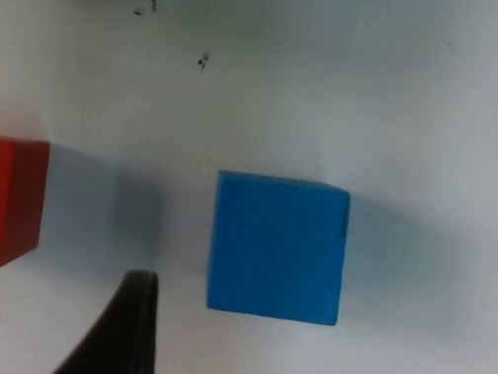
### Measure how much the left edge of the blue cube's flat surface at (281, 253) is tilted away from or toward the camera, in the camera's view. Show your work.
Normal (right, down, forward): [0.05, 0.04, -1.00]
Result: Toward by 6°

